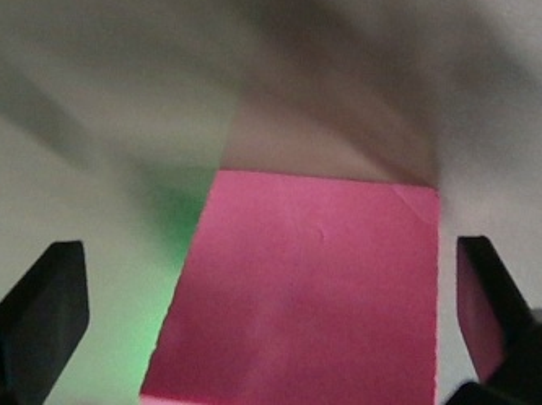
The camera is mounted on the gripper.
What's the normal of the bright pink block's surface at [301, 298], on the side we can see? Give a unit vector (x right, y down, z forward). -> (-0.11, -0.61, -0.78)
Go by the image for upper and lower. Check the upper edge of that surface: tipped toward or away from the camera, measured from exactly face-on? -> away from the camera
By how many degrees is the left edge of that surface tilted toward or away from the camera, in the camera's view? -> 5 degrees away from the camera
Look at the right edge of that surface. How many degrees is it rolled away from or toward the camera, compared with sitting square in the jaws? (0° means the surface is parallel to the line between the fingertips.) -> 3 degrees toward the camera
